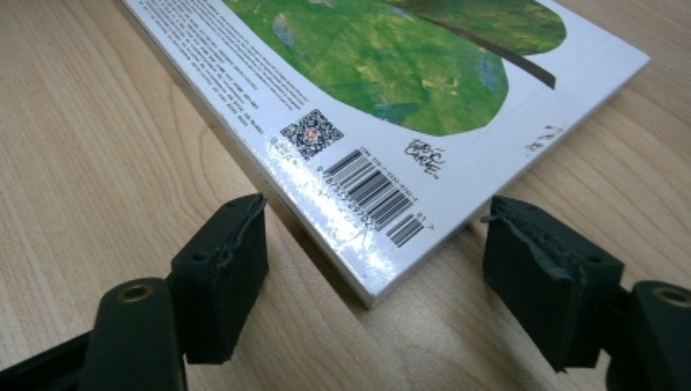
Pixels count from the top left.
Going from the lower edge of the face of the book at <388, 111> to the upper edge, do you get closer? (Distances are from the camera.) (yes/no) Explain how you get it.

Normal (right, down, forward): (0.00, -0.43, -0.90)
Result: No

